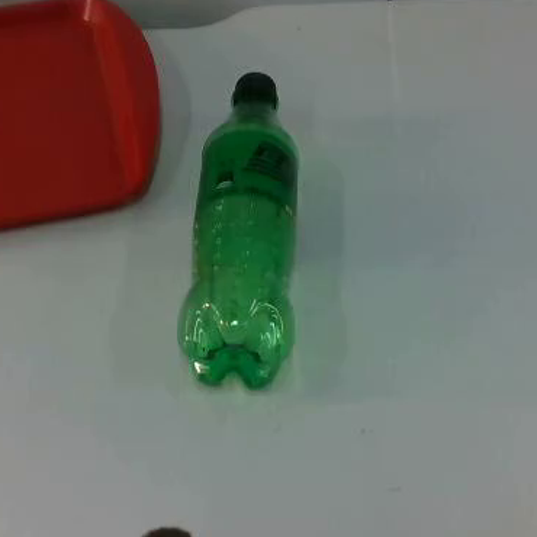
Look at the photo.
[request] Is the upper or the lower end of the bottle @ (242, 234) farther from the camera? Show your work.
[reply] Ends: upper (255, 73); lower (230, 386)
Axis, lower to upper (right, down, forward): x=0.04, y=-0.77, z=0.63
Result: Upper
